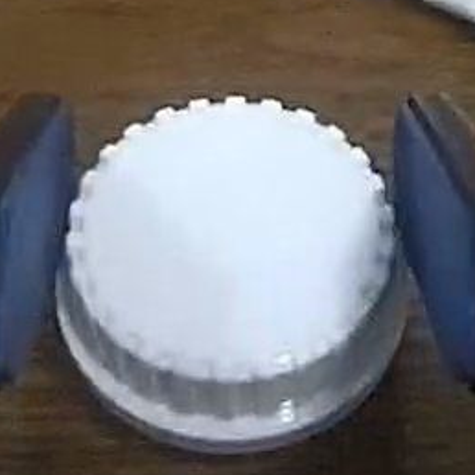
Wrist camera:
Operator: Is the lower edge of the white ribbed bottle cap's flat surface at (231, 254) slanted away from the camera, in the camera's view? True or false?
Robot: False.
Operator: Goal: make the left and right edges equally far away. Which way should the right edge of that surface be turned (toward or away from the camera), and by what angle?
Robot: Turn it 4 degrees away from the camera.
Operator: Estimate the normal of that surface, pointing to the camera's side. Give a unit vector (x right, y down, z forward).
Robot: [-0.06, -0.53, -0.85]
